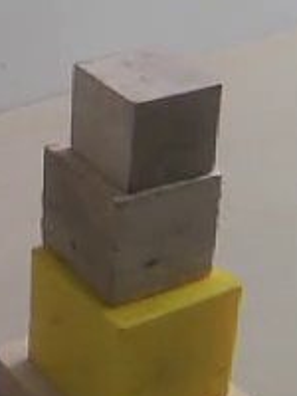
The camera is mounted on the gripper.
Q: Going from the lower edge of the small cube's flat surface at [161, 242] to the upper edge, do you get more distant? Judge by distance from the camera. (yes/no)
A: No
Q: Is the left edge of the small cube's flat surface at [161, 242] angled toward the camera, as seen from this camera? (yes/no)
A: Yes
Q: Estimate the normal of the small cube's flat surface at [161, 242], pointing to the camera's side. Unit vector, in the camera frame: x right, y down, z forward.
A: [0.62, 0.45, -0.65]
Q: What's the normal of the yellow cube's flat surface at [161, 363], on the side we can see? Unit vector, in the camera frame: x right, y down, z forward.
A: [0.62, 0.45, -0.64]
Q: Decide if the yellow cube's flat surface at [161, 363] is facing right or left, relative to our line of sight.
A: Right
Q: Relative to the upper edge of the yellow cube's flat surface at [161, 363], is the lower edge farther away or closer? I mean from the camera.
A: Farther away
